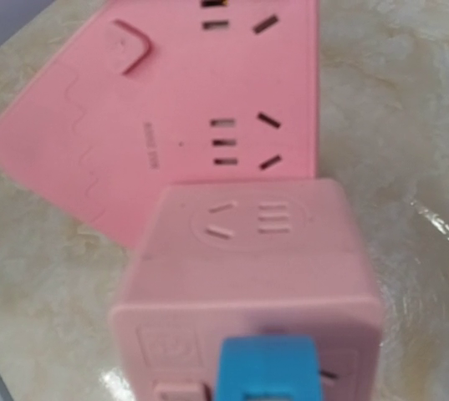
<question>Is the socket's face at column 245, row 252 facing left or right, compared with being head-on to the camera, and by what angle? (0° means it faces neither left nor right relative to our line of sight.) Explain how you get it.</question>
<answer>Normal (right, down, forward): [-0.07, -0.88, -0.47]
Result: left by 5 degrees</answer>
